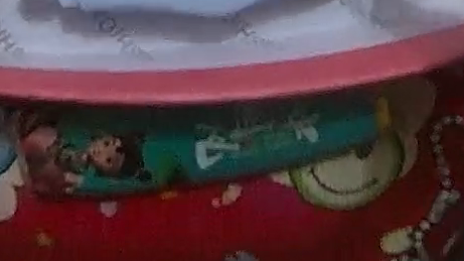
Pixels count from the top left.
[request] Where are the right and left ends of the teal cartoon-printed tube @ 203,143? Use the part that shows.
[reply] 389,121 and 16,137
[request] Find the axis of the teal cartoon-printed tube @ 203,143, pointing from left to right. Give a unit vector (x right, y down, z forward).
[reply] [1.00, -0.07, 0.04]
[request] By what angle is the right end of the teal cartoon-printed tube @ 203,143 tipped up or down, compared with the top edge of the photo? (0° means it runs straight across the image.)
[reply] 3° up
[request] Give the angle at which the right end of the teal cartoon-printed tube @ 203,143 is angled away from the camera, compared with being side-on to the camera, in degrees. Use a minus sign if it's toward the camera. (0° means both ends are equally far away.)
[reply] 0
